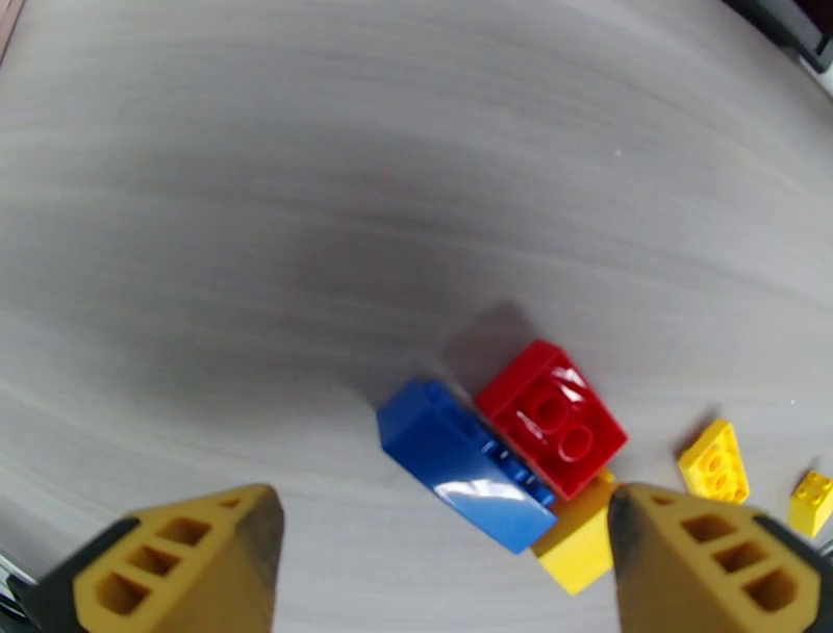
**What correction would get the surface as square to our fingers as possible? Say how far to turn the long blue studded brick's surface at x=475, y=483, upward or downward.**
Turn it 22 degrees down.

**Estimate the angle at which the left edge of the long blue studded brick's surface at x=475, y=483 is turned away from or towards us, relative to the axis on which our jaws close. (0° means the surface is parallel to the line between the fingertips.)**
10 degrees towards.

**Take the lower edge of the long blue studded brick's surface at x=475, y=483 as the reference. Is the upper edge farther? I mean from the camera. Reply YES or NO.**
NO

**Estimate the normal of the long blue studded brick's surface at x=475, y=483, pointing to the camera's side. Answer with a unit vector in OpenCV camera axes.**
[0.13, 0.13, -0.98]

